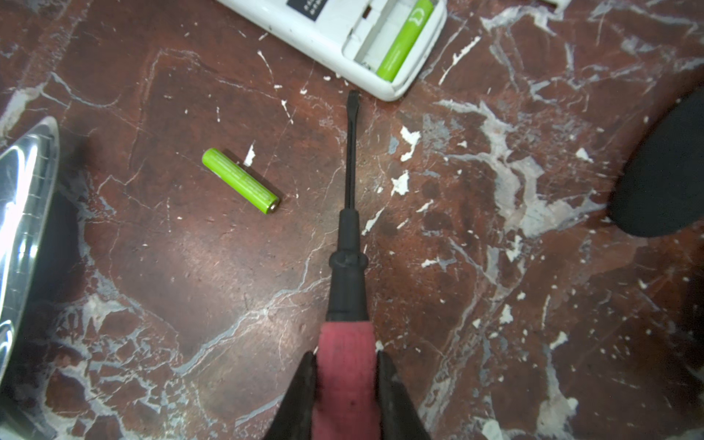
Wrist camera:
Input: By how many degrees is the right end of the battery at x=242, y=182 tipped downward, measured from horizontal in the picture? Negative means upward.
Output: 39
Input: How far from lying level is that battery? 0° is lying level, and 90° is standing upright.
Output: 0°.
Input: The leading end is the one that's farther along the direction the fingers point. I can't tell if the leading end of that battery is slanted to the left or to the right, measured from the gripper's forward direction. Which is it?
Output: To the left.
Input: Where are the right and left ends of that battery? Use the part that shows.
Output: x=275, y=208 and x=205, y=151
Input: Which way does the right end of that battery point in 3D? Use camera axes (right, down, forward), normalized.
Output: [0.80, 0.60, -0.04]
